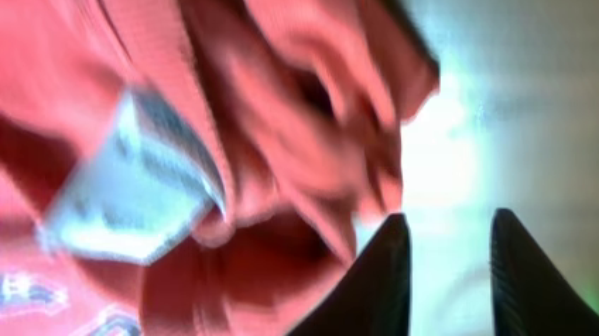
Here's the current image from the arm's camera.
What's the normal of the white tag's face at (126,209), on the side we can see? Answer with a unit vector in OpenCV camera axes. x=-0.21, y=0.46, z=-0.86
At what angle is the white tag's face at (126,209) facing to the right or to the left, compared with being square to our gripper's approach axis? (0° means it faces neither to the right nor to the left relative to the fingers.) 4° right
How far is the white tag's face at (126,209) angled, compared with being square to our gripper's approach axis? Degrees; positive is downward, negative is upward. -8
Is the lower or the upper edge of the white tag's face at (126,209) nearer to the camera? upper
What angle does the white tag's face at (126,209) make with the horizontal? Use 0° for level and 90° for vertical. 13°
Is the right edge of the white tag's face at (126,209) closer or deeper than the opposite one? closer
